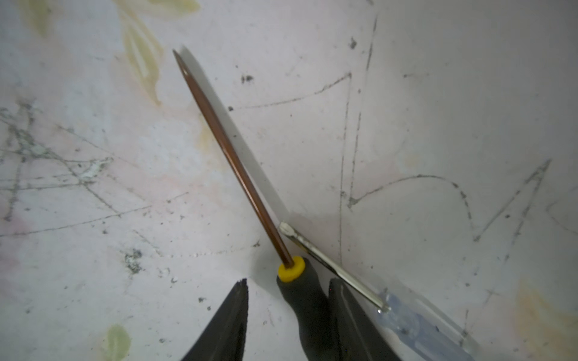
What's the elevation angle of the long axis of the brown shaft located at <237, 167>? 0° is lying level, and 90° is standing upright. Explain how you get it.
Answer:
Ends: lower <291, 267>; upper <174, 49>
Axis, upper to lower (right, down, forward): (0.46, 0.87, 0.20)
Up: (0.05, 0.24, -0.97)
Result: 2 degrees
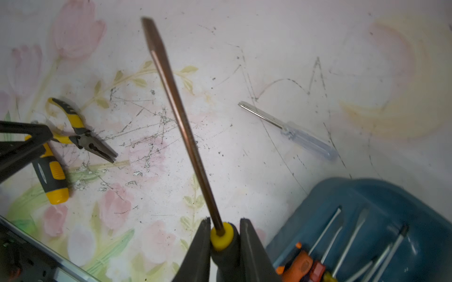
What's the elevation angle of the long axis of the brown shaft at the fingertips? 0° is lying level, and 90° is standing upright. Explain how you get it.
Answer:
Ends: lower <221, 235>; upper <146, 16>
Axis, upper to lower (right, down, forward): (0.25, 0.90, 0.37)
Up: (-0.14, -0.02, -0.99)
Result: 24 degrees
